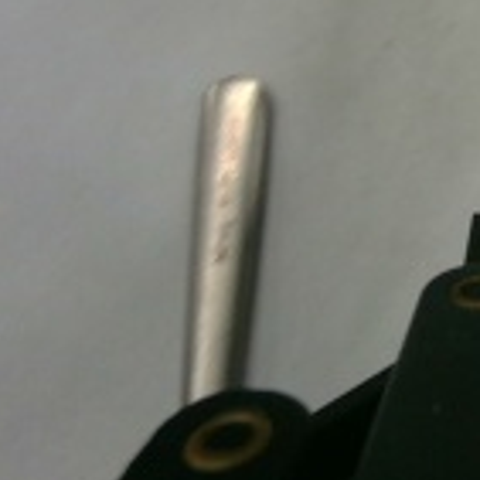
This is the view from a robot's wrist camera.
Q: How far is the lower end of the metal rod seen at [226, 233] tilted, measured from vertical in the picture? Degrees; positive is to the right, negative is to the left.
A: -4
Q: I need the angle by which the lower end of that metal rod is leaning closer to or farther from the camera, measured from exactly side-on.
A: closer by 4°
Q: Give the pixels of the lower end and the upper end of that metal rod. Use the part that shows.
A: [216, 398] and [236, 78]
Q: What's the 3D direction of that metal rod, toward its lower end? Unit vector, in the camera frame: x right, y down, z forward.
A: (-0.03, 1.00, -0.06)
